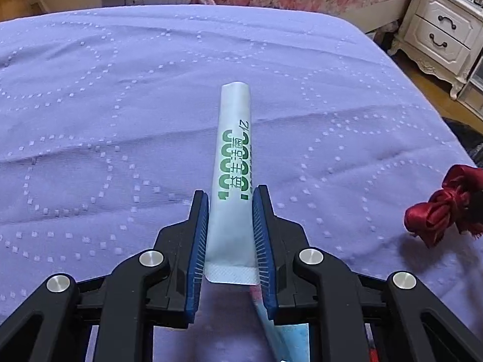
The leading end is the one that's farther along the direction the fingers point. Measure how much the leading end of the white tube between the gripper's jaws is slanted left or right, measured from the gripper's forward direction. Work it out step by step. Ends: upper x=235, y=82; lower x=229, y=284
Axis, lower to upper (right, down, forward): [0.01, -0.88, 0.48]
Fingers: [-0.05, -0.44, 0.90]
Result: right by 2 degrees
